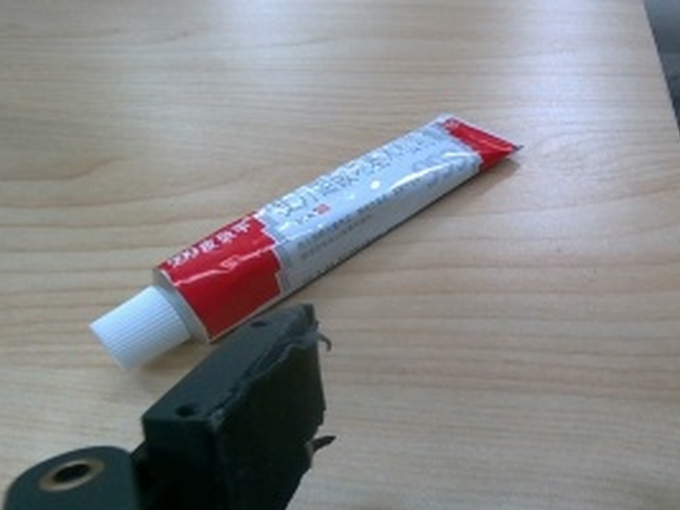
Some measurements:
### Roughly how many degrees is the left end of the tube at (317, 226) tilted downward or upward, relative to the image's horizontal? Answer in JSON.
{"direction": "down", "degrees": 30}

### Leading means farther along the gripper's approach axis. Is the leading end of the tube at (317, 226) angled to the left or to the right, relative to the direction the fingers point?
Right

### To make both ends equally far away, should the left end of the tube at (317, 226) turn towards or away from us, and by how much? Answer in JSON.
{"turn": "away", "degrees": 29}

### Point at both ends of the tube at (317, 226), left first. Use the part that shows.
(106, 349) and (502, 120)

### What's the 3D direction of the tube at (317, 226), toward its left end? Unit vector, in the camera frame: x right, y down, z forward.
(-0.76, 0.50, -0.42)

